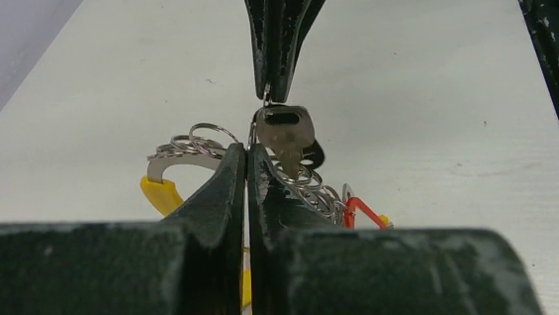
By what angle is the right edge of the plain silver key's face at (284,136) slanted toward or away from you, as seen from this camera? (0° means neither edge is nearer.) away by 12°
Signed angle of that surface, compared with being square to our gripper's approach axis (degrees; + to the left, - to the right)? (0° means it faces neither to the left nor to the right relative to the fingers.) -8
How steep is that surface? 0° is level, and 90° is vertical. 63°
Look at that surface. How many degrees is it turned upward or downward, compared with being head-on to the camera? down by 20°
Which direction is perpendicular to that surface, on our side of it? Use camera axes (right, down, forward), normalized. (0.18, 0.39, -0.90)
